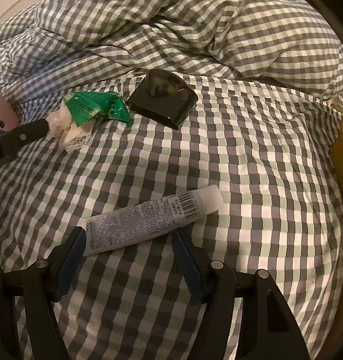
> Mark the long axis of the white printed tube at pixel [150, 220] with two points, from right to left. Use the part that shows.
[221, 194] and [78, 241]
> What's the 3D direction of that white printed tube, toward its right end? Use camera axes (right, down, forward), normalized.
[0.94, -0.33, 0.12]
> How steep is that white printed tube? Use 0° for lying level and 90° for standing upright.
1 deg.
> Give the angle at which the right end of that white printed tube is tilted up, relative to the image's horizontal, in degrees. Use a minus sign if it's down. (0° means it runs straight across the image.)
18
